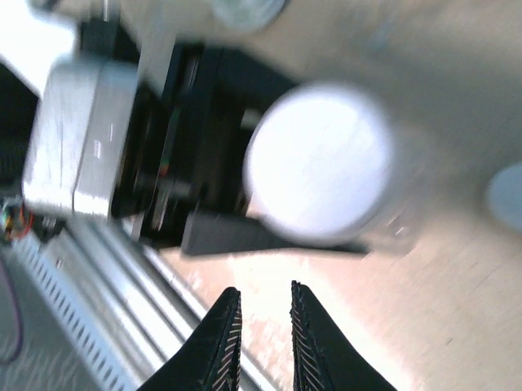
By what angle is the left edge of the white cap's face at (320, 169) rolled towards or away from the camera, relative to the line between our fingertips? 24° away
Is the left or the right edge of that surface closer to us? Right
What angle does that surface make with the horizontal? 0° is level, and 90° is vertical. 3°
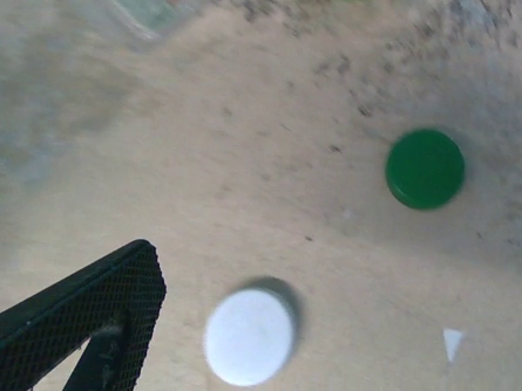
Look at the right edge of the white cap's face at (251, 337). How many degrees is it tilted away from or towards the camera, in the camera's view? 15° towards
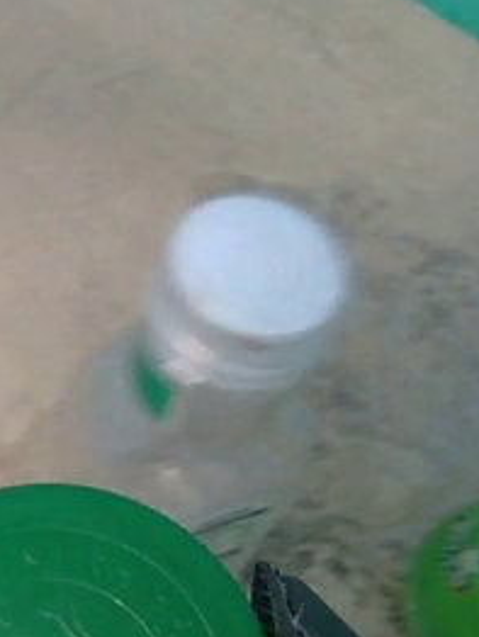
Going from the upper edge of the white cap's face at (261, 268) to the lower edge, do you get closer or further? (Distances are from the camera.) Closer
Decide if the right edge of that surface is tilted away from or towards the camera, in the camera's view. Away
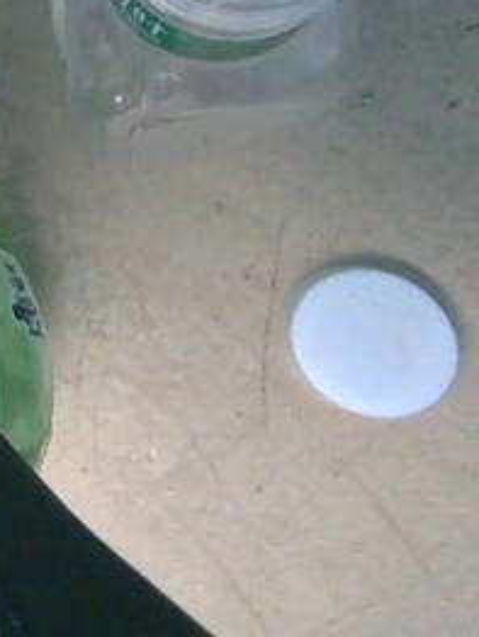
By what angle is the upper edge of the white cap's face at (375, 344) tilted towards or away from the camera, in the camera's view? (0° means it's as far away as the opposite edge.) 1° towards
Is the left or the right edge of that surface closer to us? Left
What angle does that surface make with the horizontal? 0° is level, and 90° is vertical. 2°
